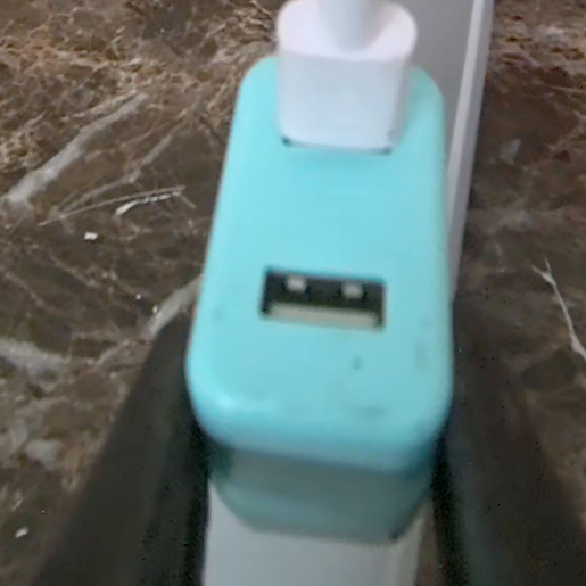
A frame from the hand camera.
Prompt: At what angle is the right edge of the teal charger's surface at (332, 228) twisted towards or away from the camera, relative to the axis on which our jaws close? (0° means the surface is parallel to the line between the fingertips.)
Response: Towards by 2 deg.

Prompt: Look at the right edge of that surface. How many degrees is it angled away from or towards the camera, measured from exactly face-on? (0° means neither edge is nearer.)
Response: Towards by 2 deg.

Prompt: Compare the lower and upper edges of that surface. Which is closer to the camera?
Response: Lower.

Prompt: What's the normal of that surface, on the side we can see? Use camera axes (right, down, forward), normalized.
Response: x=-0.07, y=-0.29, z=-0.95

